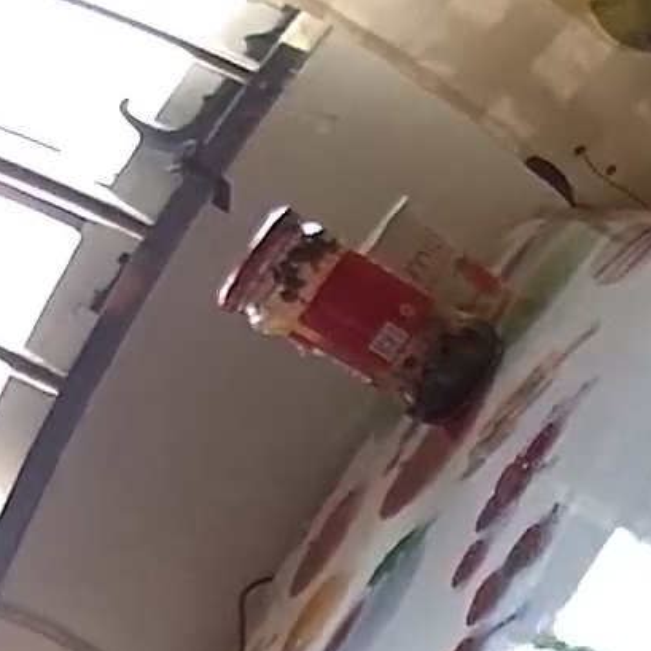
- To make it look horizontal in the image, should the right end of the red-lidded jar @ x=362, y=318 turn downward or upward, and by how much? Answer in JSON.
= {"turn": "up", "degrees": 32}
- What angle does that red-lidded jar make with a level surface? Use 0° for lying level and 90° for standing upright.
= 88 degrees
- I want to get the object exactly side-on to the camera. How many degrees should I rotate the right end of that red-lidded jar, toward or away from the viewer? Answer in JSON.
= {"turn": "toward", "degrees": 3}
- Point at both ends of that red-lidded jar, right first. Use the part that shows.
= x=475, y=392 and x=247, y=249
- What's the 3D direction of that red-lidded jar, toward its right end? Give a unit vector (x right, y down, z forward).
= [0.83, 0.55, 0.03]
